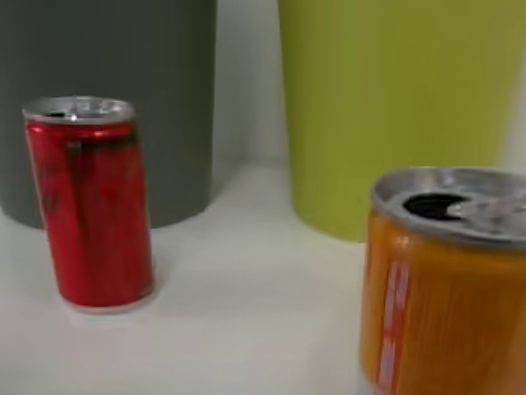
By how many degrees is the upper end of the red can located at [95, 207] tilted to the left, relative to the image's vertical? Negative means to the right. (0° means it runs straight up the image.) 8
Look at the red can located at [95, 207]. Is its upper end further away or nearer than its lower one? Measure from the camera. Nearer.
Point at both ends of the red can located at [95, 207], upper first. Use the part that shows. [80, 96] and [109, 309]
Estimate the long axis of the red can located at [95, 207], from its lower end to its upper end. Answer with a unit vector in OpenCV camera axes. [0.03, -0.95, -0.31]
